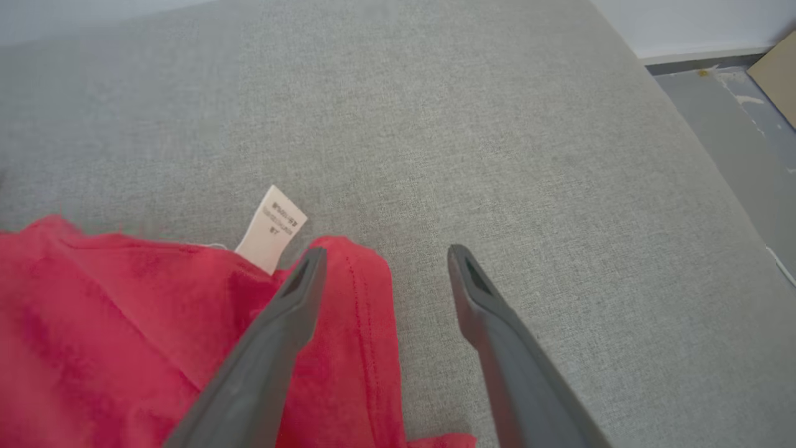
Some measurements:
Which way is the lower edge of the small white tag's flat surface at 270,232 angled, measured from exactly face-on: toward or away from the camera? Toward the camera
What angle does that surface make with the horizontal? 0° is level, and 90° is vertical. 5°
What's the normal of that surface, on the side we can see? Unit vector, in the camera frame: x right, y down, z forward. (0.14, -0.43, -0.89)
